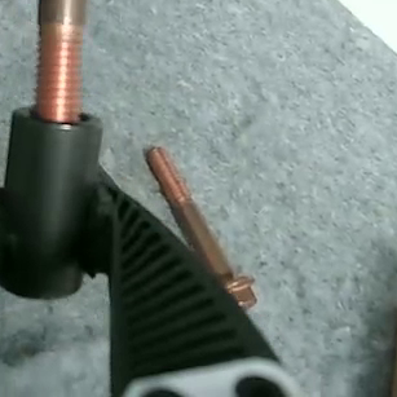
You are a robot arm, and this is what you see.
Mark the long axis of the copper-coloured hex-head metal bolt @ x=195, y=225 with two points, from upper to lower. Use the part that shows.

x=148, y=148 and x=246, y=309

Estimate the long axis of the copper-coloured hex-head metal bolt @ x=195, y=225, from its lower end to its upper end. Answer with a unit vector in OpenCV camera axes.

(-0.49, -0.80, 0.34)

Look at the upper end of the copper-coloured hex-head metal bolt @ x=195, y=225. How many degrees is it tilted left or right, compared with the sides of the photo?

left by 31 degrees

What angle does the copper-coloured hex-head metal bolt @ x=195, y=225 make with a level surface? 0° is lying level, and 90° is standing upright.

7 degrees

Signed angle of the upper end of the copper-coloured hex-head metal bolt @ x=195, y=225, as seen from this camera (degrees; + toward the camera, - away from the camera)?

-18

